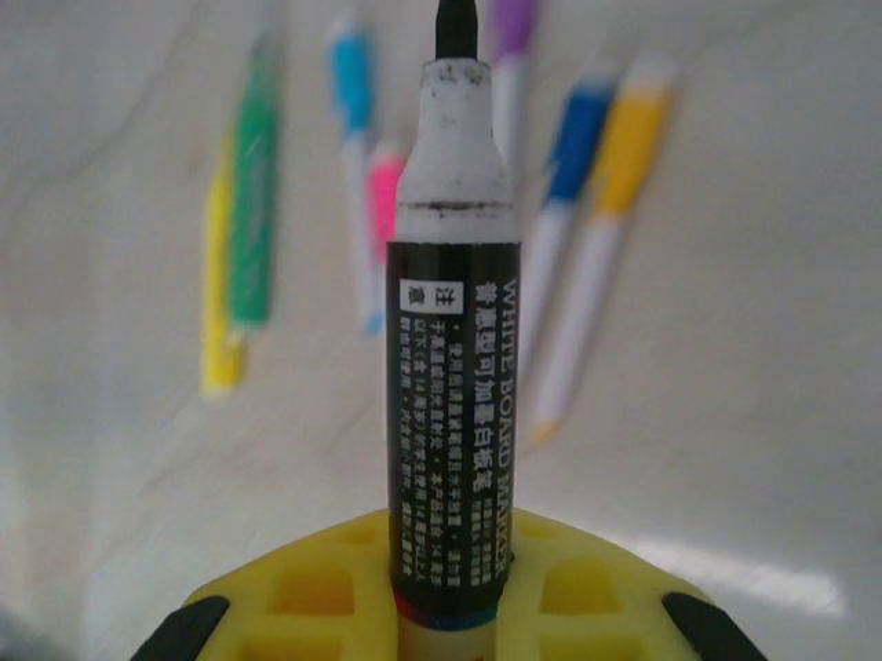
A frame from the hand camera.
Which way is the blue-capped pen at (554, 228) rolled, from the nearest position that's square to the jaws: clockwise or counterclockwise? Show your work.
Ends: upper (597, 61); lower (514, 376)
Axis, lower to upper (right, down, forward): [0.19, -0.92, -0.34]
Fingers: [-0.01, -0.44, 0.90]
Result: CW.
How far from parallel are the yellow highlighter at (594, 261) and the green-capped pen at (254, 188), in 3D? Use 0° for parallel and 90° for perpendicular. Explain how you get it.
Ends: lower (540, 441); upper (654, 56)
Axis, upper to lower (right, down, forward): [-0.20, 0.93, 0.31]
Other ends: upper (263, 30); lower (247, 331)
Other axis, lower to upper: [0.11, -0.98, -0.17]
Result: 10°.
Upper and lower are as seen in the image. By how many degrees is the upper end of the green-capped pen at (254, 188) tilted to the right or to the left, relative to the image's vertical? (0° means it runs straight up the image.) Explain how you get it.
Ends: upper (263, 30); lower (247, 331)
Result: Right by 3°.
